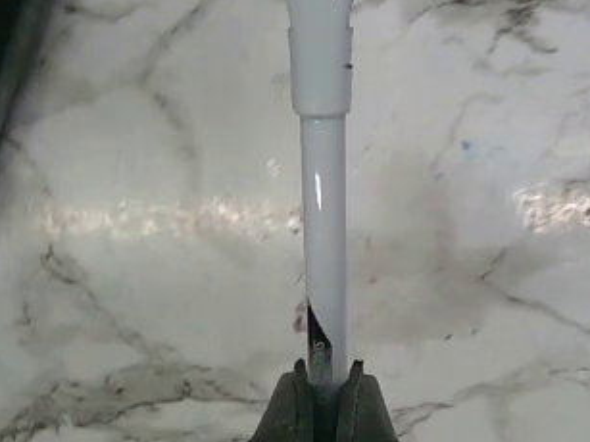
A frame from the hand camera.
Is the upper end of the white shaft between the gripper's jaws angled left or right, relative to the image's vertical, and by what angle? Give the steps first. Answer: Ends: upper (322, 117); lower (331, 385)
Result: 2 deg left
